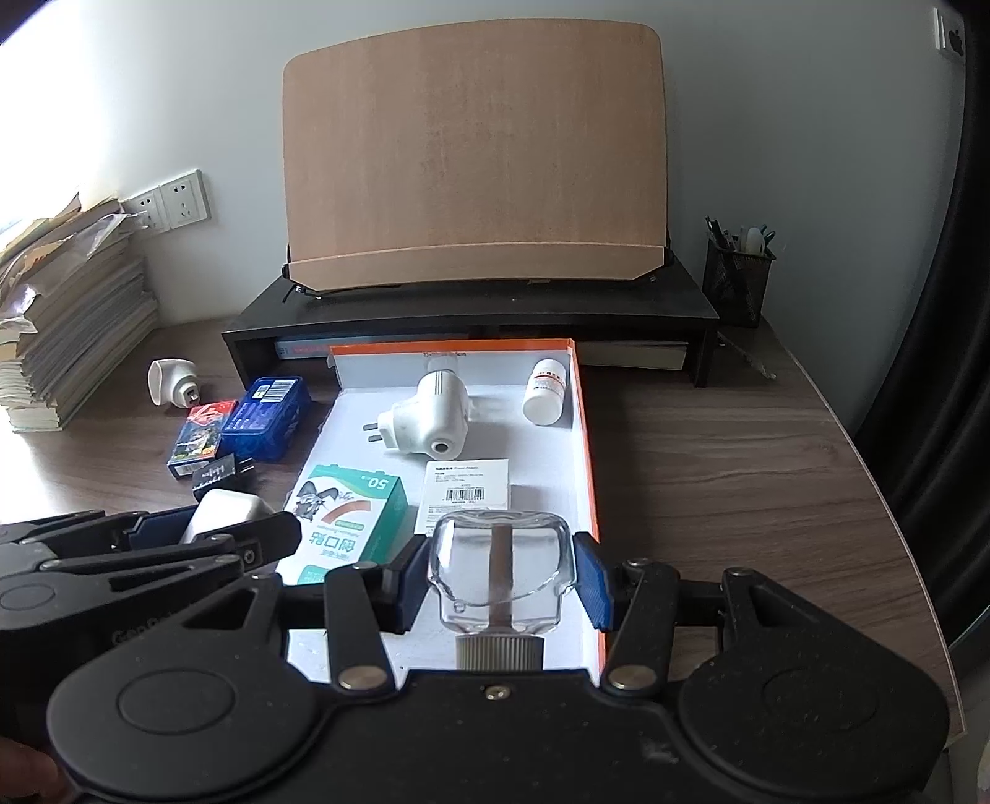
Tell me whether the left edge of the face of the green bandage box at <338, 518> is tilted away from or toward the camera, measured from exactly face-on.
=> Away.
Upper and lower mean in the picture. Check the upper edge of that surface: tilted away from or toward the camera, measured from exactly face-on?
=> Away.
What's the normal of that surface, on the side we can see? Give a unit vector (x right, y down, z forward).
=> (-0.07, -0.79, -0.60)
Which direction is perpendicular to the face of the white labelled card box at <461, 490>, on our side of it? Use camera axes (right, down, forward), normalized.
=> (-0.08, -0.79, -0.61)
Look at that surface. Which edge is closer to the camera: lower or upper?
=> Lower.
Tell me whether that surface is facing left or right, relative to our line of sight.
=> Left.
